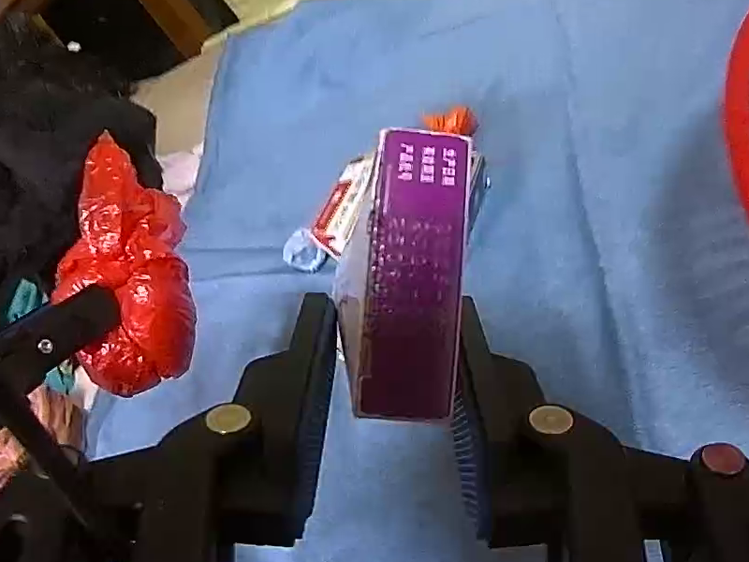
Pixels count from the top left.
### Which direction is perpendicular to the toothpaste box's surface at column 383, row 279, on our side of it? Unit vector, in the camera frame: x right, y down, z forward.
x=0.02, y=-0.02, z=-1.00

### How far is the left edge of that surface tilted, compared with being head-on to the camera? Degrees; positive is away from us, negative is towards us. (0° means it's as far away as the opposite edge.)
-2

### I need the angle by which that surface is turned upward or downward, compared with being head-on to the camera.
1° up

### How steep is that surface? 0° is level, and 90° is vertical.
51°

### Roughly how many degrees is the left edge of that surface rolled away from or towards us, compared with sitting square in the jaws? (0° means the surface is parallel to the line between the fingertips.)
2° towards

